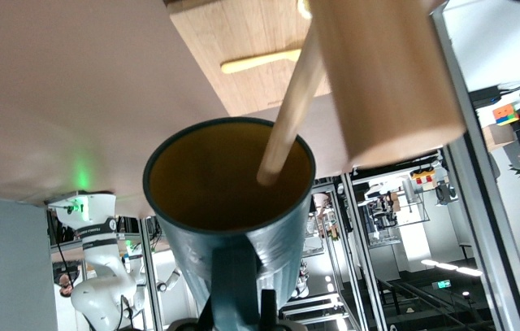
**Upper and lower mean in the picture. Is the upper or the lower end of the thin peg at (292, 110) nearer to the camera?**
Upper.

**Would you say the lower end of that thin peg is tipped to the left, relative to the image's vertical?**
Yes.

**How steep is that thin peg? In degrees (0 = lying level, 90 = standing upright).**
20°.

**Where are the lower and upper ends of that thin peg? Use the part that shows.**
(263, 185) and (325, 25)

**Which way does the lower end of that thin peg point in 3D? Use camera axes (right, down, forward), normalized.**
(-0.21, 0.61, 0.76)

